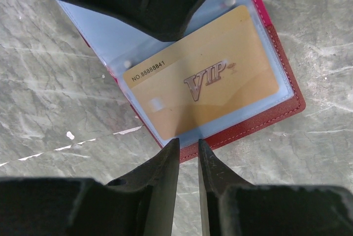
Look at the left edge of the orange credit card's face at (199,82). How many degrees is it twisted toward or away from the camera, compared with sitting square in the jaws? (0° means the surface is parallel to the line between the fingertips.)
away from the camera by 5 deg
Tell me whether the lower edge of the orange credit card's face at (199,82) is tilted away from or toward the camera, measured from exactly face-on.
away from the camera
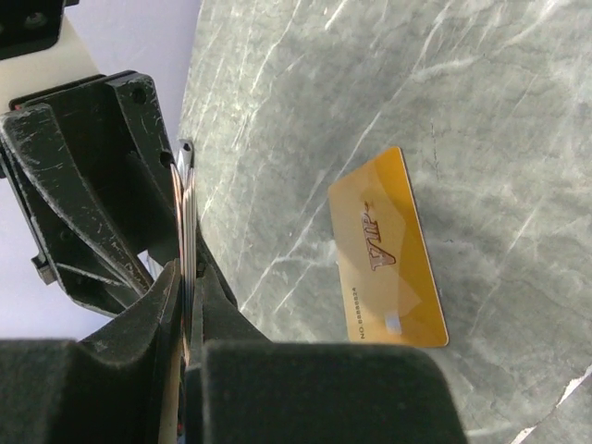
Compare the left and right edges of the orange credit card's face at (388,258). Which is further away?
the left edge
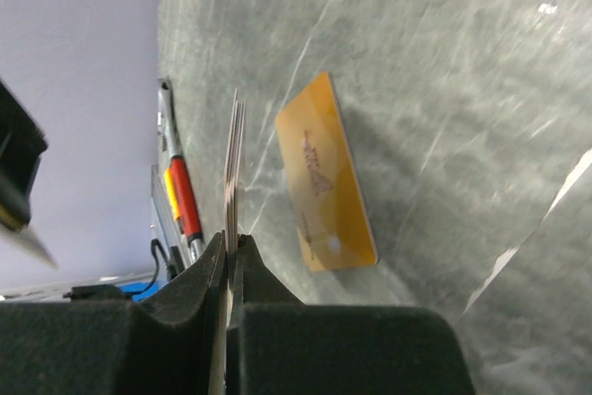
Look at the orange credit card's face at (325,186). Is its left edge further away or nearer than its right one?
further away
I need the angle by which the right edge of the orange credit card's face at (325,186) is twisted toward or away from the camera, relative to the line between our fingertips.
toward the camera by 66 deg
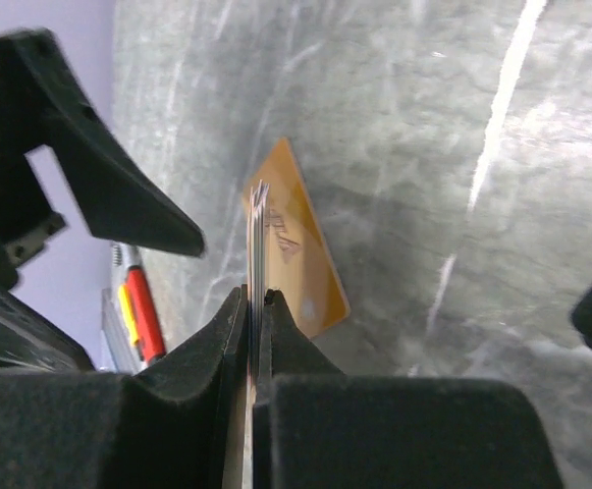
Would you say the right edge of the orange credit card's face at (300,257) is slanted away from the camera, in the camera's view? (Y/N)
N
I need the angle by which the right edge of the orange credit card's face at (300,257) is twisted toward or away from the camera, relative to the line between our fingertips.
toward the camera by 58 deg
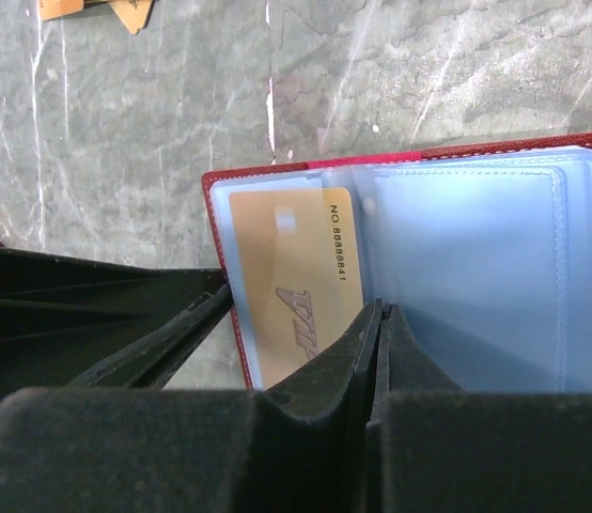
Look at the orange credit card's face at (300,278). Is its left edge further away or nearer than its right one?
further away
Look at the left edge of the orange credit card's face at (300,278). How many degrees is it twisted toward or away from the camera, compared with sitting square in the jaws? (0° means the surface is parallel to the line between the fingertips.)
away from the camera by 29 deg
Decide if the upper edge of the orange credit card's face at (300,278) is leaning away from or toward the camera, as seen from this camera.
toward the camera
